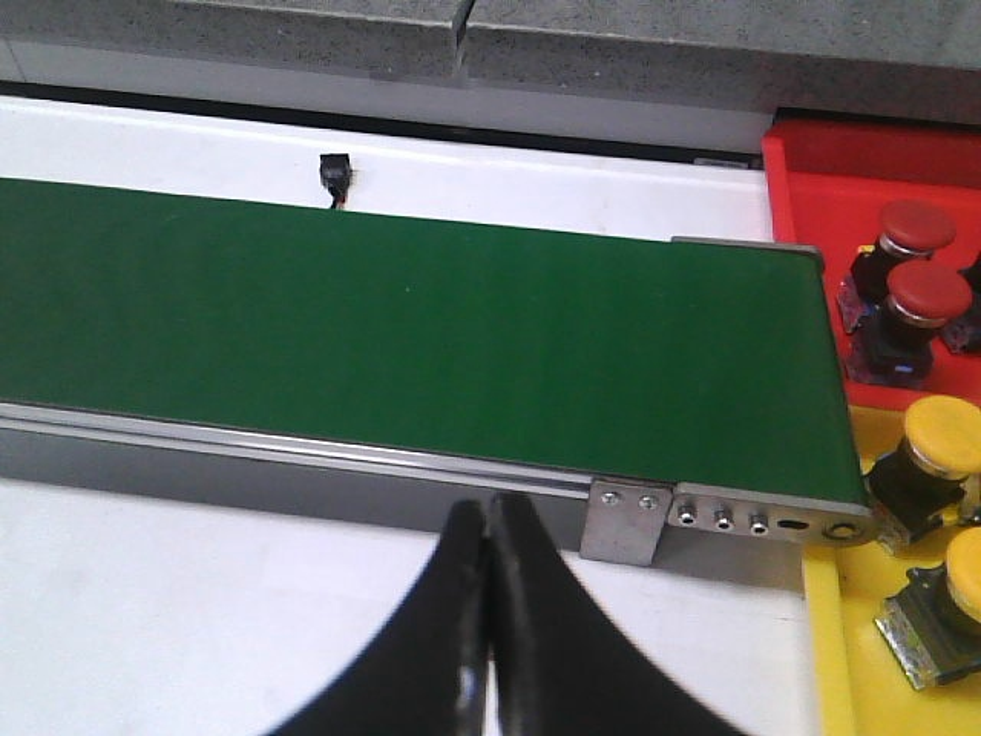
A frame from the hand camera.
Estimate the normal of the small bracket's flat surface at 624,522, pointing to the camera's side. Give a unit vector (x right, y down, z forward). x=-0.16, y=0.75, z=-0.64
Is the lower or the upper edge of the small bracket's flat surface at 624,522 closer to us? Upper
